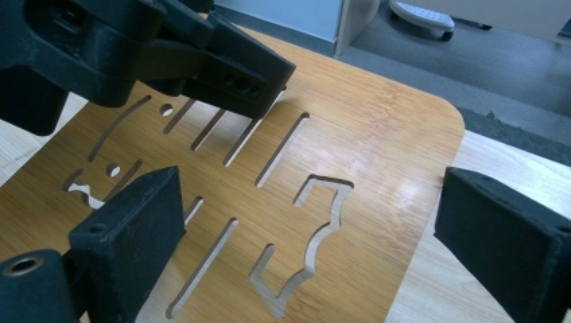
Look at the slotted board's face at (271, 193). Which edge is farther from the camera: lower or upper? Upper.
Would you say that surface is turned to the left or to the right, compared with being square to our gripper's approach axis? Left.
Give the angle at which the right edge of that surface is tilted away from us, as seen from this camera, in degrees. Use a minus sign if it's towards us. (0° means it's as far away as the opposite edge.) -10
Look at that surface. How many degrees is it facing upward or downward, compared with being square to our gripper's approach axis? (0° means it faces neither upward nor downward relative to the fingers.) Up by 43 deg.
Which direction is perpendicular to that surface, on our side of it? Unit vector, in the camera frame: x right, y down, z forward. (-0.13, -0.42, -0.90)
